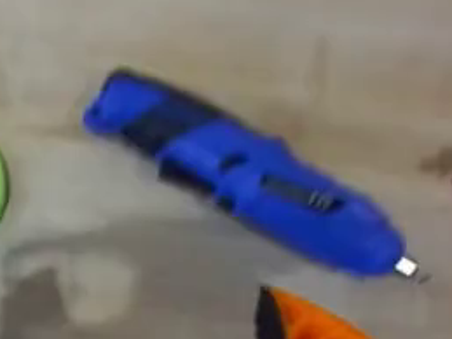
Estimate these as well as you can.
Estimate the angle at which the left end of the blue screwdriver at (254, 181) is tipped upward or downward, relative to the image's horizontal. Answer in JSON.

{"direction": "up", "degrees": 31}

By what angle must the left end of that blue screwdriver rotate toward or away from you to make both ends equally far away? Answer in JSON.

{"turn": "away", "degrees": 7}

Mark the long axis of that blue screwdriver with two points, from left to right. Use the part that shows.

(98, 89) and (422, 280)

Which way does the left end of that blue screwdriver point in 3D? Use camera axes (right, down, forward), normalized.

x=-0.85, y=-0.52, z=-0.06

